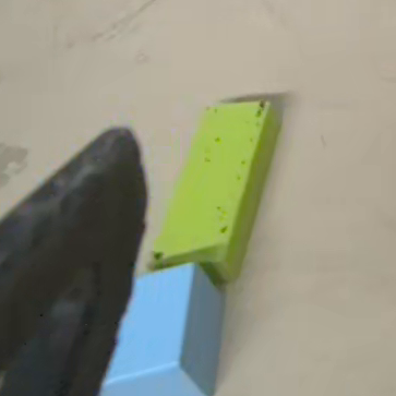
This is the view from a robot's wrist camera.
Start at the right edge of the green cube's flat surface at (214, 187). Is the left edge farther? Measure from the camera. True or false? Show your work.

Normal (right, down, forward): (-0.38, -0.50, -0.78)
Result: True

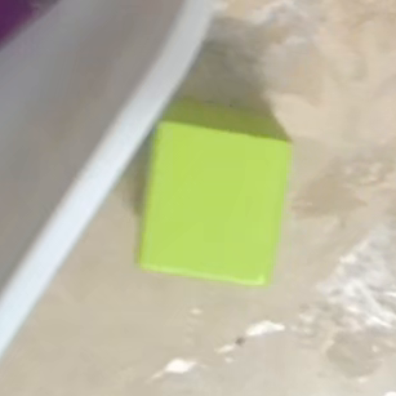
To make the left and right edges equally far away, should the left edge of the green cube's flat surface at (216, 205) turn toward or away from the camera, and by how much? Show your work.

Normal (right, down, forward): (0.02, 0.24, -0.97)
Result: Turn it 2 deg away from the camera

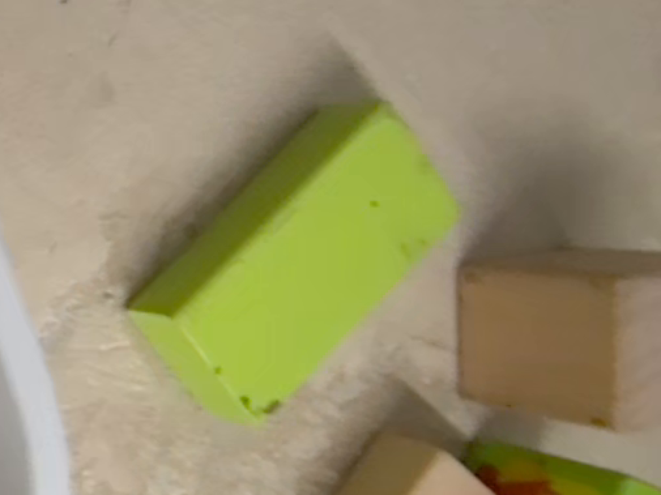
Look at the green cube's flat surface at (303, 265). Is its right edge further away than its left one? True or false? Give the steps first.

Normal (right, down, forward): (0.71, 0.06, -0.71)
Result: True

